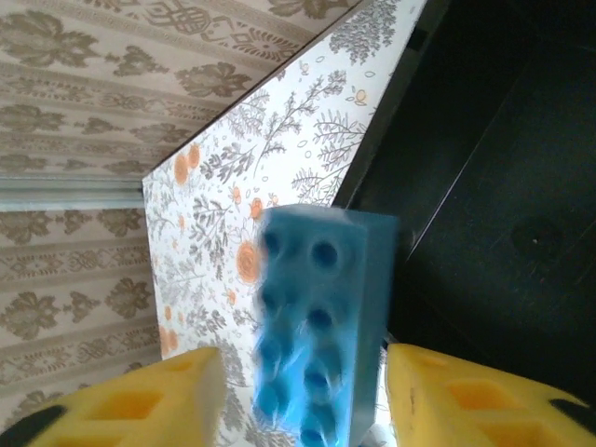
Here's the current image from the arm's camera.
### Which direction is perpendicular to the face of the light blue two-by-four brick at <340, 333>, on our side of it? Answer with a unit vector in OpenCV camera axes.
[-0.37, 0.18, -0.91]

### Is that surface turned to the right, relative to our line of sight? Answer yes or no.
no

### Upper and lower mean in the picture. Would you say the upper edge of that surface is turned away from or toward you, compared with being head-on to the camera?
toward

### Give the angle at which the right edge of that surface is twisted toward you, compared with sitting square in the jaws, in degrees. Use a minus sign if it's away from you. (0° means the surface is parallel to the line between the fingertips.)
21

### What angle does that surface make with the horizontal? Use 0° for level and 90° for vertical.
28°

